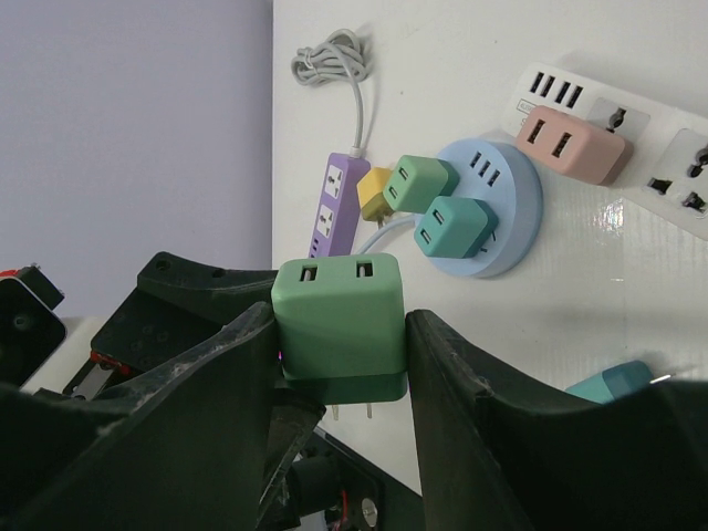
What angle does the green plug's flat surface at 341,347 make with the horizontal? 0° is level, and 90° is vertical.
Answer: 60 deg
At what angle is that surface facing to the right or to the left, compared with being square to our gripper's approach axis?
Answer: to the left by 1 deg
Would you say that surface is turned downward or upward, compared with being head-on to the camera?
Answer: downward
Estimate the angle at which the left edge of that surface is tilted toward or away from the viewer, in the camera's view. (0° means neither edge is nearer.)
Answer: away from the viewer by 3 deg
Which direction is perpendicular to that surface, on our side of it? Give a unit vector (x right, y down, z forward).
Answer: x=-0.01, y=0.37, z=-0.93
